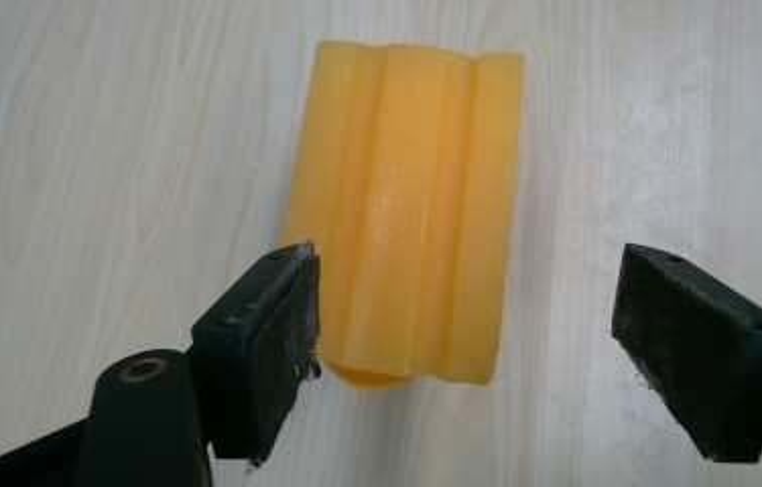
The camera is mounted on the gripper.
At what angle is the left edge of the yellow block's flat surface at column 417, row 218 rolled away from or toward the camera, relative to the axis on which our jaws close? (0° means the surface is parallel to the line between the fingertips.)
2 degrees away from the camera
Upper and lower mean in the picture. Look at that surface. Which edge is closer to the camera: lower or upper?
The lower edge
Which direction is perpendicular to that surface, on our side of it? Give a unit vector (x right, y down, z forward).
x=-0.13, y=-0.17, z=-0.98
